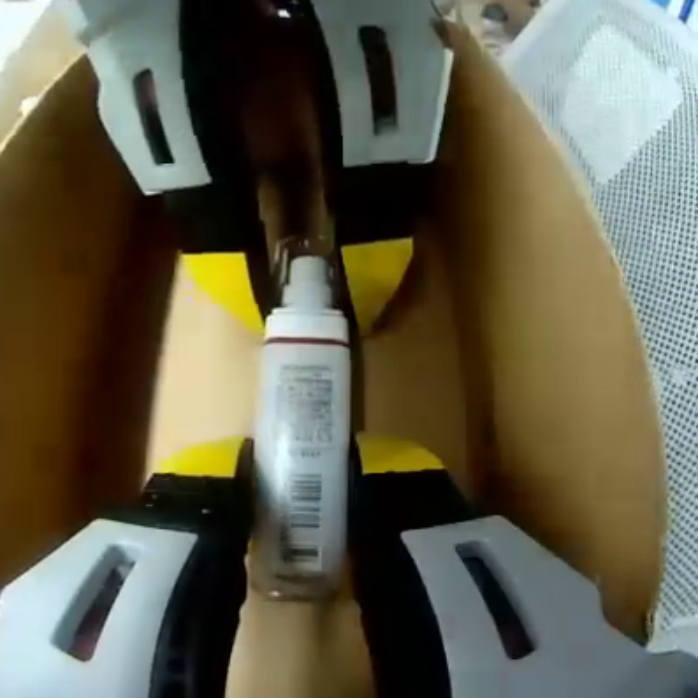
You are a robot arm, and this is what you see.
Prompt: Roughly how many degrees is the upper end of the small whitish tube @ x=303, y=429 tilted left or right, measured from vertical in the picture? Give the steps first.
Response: Ends: upper x=306, y=257; lower x=299, y=598
Result: right by 1 degree

